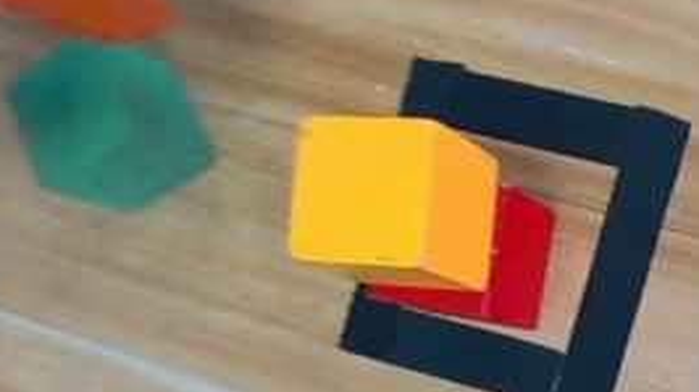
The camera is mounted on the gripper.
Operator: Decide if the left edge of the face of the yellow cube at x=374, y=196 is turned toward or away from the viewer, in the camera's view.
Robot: away
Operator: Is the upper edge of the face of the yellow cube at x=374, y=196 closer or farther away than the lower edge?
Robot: farther away
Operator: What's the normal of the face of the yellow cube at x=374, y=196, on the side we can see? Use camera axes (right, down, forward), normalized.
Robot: (-0.54, -0.20, -0.82)
